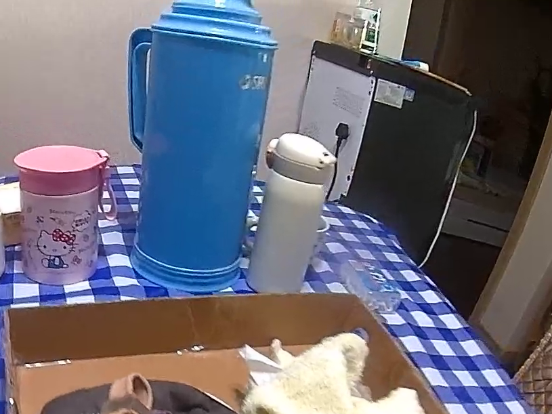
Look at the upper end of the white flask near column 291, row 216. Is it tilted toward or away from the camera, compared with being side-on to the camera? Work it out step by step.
Ends: upper column 308, row 137; lower column 271, row 295
Axis, lower to upper (right, down, forward): [0.22, -0.91, -0.36]
Result: toward
